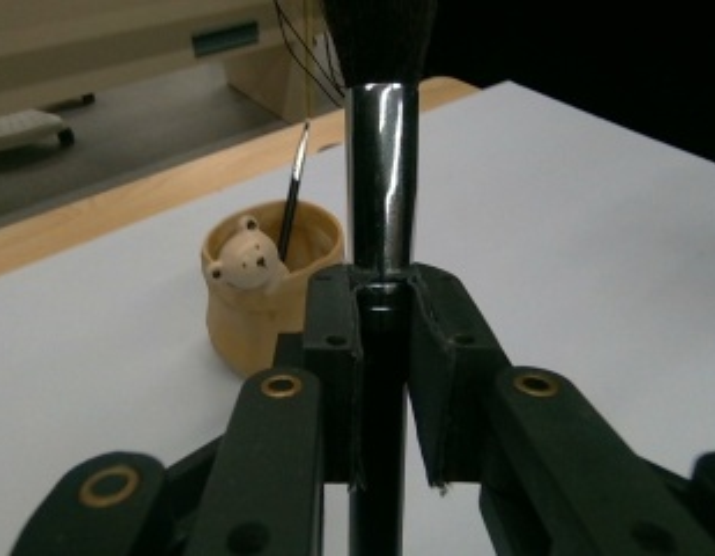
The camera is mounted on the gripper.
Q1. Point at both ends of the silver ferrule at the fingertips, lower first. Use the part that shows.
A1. <379, 281> and <387, 84>

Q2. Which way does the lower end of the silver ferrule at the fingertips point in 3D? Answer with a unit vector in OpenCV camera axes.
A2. (-0.03, 0.98, 0.21)

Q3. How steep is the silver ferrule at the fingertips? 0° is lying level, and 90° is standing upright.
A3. 59°

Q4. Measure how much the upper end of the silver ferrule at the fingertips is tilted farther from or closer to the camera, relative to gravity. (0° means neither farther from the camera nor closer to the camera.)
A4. farther by 31°

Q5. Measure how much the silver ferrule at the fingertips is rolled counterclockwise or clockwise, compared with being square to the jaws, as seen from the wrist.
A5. CW by 1°

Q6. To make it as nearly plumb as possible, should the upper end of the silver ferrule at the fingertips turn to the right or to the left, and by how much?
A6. turn it right by 2°

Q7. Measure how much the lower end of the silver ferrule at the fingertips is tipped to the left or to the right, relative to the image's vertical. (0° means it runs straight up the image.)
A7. left by 2°

